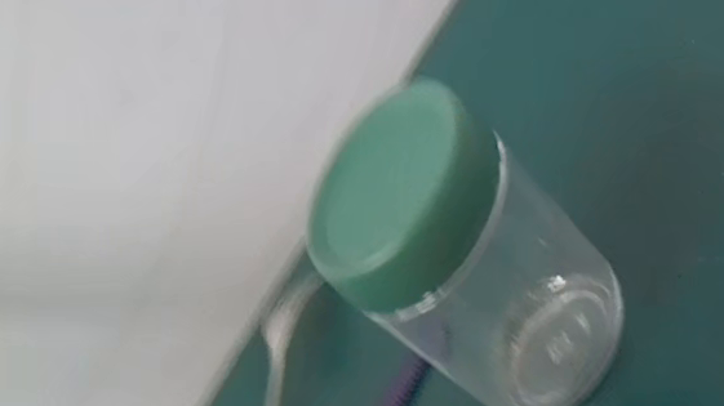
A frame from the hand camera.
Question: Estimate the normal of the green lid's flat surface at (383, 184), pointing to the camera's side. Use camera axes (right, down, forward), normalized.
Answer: (-0.66, -0.58, -0.48)

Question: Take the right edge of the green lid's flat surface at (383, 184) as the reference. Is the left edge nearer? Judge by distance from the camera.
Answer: No.

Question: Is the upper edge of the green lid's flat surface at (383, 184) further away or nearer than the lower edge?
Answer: Further away.

